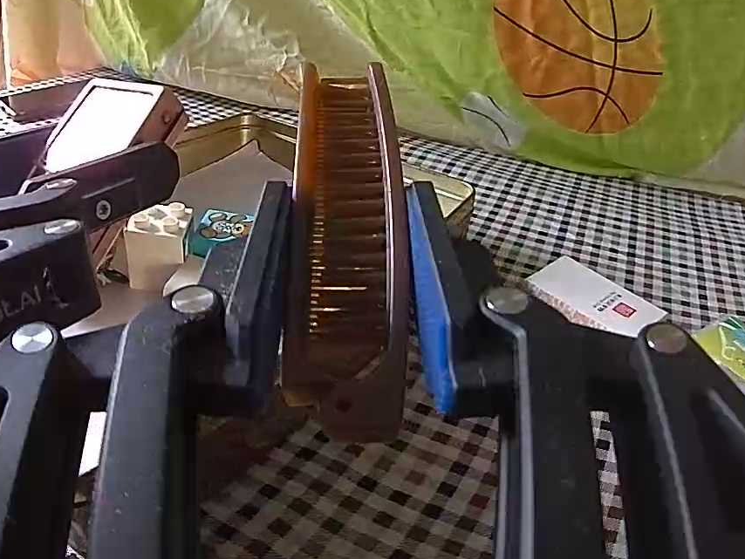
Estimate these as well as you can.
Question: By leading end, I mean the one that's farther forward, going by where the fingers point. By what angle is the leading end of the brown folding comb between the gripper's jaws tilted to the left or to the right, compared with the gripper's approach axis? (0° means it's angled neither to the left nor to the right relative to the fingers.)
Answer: 0°.

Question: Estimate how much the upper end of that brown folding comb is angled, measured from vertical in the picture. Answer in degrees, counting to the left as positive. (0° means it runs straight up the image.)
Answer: 0

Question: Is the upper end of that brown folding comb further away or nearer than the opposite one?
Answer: Further away.

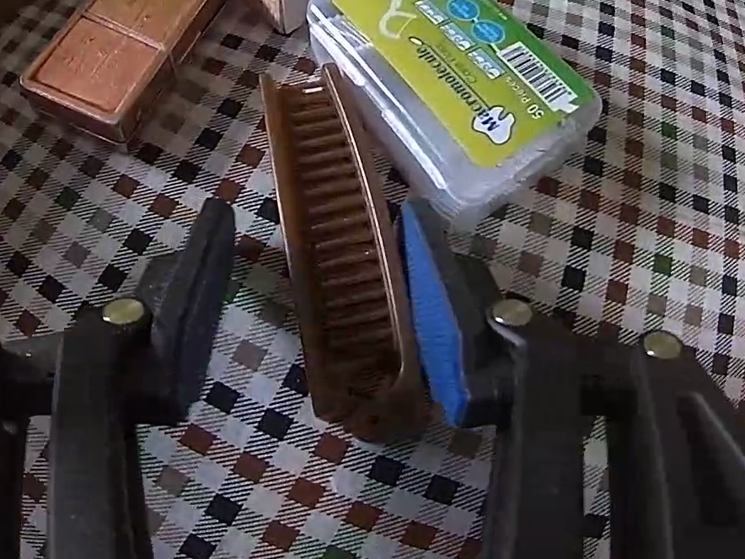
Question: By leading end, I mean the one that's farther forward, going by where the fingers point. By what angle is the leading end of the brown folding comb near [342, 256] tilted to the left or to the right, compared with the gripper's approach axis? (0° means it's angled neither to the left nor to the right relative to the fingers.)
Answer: 11° left.

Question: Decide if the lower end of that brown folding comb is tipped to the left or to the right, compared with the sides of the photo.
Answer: Right.

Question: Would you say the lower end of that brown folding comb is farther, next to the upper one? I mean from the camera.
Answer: No.

